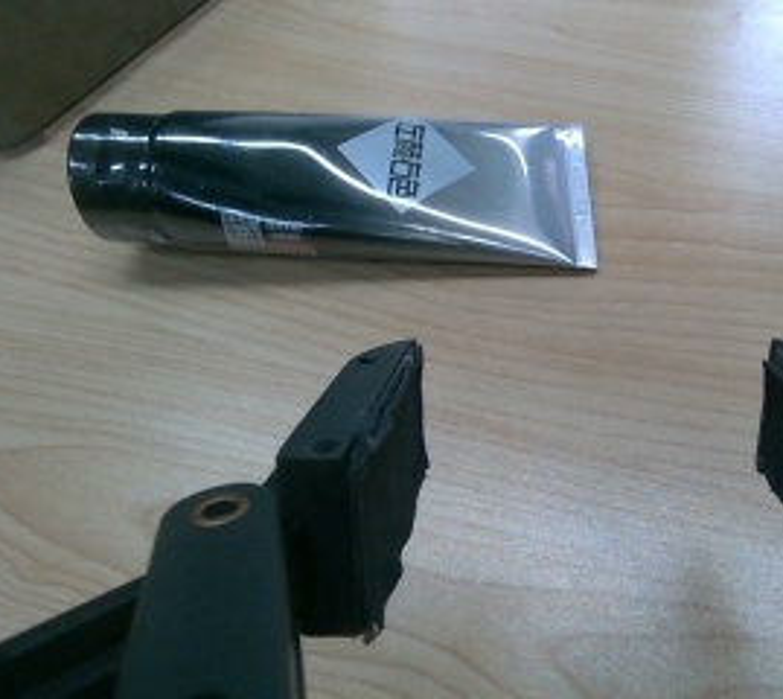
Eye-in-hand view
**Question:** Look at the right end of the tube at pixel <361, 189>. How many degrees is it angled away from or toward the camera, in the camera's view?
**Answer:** 9 degrees toward

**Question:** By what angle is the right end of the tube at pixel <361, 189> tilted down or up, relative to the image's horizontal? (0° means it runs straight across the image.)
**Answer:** 3 degrees down

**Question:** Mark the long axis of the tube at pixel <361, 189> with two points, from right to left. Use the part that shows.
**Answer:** <600, 201> and <69, 174>

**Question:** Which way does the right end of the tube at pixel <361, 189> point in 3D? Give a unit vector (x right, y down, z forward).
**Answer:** x=1.00, y=0.02, z=-0.09

